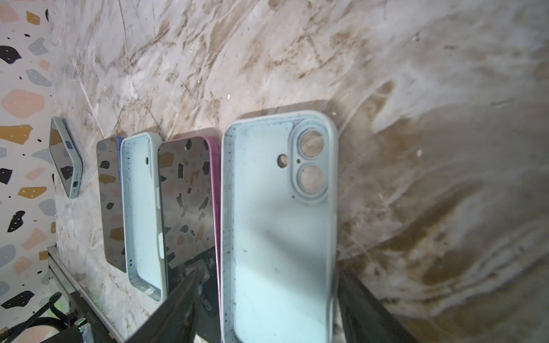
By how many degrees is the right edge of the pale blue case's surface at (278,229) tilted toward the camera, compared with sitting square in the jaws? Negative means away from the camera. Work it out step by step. Normal (right, down, forward): (-0.51, 0.03, -0.86)
Line between the fingertips: (1.00, 0.00, 0.03)
Result: 32
